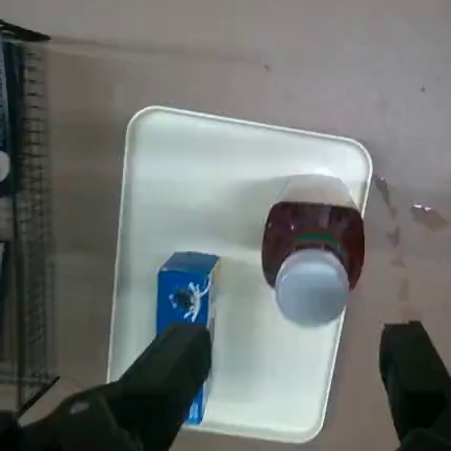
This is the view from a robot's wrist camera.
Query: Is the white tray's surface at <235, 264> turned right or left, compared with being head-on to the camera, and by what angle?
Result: 11° left
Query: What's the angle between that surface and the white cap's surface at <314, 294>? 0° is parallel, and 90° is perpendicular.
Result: 2°
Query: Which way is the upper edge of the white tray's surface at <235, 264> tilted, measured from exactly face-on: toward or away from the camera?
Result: Toward the camera
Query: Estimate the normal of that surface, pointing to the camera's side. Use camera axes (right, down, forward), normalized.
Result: x=-0.21, y=0.23, z=-0.95
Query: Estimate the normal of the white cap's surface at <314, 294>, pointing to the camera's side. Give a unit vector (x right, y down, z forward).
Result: x=-0.22, y=0.19, z=-0.96
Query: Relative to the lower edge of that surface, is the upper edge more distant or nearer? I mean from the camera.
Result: Nearer
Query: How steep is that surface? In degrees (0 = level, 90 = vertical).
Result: 2°
